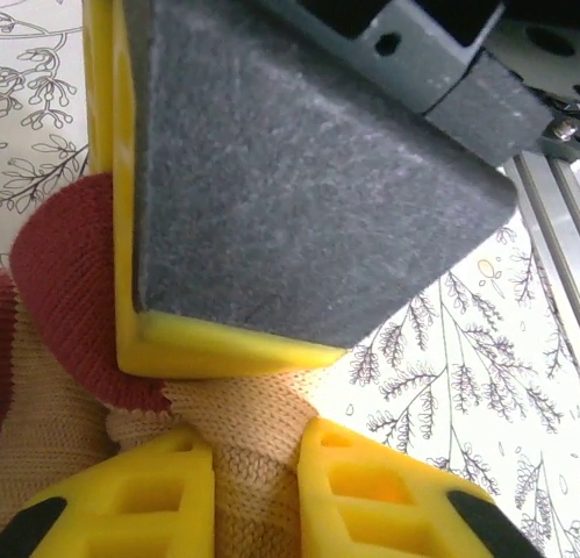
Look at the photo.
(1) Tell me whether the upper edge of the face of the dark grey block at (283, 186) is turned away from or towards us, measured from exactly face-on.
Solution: Towards
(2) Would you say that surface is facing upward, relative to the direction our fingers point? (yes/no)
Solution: No
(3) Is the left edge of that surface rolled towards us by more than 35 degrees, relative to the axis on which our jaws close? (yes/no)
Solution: No
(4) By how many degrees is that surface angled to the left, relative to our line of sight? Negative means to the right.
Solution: -24
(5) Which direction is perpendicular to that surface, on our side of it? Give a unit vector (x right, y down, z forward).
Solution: [0.37, 0.64, -0.68]
